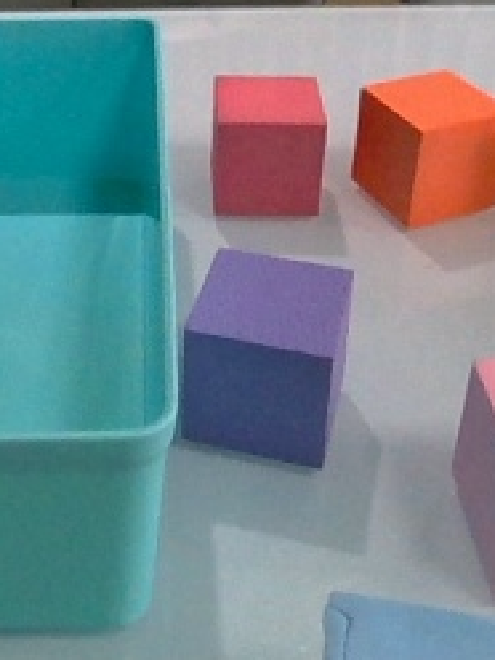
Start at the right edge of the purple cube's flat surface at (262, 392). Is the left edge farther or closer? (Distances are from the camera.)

Farther.

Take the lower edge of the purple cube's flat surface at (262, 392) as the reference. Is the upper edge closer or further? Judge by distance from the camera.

Closer.

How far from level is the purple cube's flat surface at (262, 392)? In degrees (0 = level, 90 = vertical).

89°.

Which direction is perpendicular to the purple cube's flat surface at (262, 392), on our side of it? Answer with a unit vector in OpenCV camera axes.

x=-0.20, y=0.62, z=-0.76

